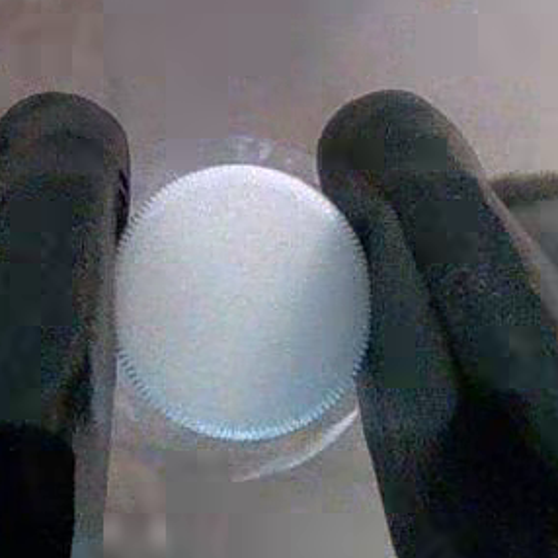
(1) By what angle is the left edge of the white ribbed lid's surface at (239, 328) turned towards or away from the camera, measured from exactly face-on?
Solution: 1° towards.
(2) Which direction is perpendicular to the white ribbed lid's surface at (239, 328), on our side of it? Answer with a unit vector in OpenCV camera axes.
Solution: x=0.06, y=-0.03, z=-1.00
